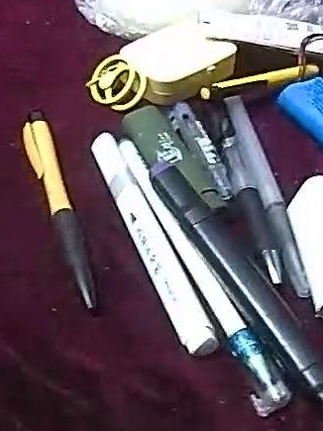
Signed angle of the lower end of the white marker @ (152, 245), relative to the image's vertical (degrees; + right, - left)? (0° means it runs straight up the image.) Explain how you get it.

Ends: lower (207, 354); upper (97, 135)
Result: 27

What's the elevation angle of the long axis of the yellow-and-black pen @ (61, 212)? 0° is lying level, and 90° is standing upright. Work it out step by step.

Ends: lower (96, 311); upper (29, 112)
Axis, upper to lower (right, down, forward): (0.34, 0.68, -0.65)
Up: (0.07, -0.70, -0.71)
Result: 0°

